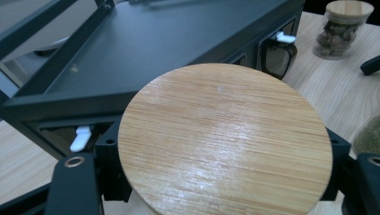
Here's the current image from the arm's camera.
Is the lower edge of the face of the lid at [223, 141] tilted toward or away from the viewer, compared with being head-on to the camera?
Toward.
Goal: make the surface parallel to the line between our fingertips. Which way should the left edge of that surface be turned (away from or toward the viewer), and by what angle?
Turn it toward the viewer by 2°.
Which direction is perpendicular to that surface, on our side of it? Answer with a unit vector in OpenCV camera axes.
x=-0.04, y=-0.61, z=-0.79
